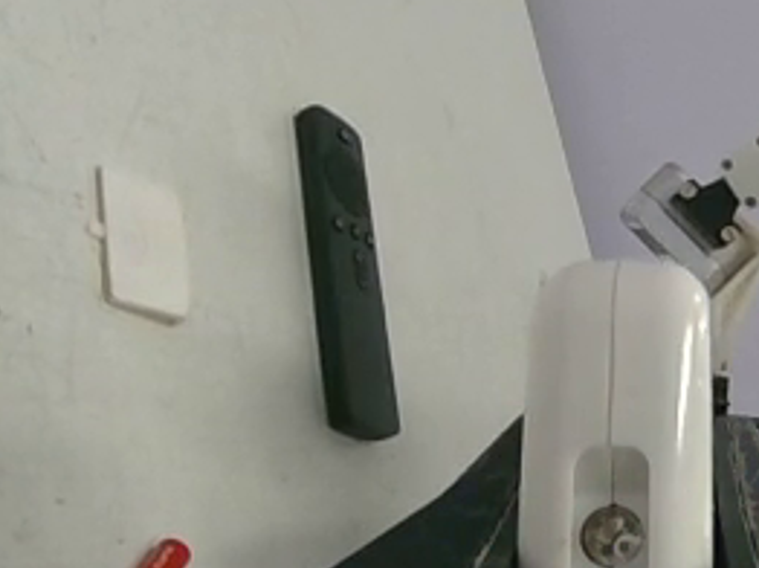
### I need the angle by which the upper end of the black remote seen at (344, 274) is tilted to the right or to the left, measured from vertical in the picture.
To the left by 7 degrees

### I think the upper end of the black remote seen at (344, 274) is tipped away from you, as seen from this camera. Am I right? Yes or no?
Yes

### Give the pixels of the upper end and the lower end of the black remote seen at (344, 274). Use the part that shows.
(324, 104) and (365, 442)

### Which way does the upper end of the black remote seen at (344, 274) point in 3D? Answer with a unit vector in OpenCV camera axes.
[-0.11, -0.91, 0.41]

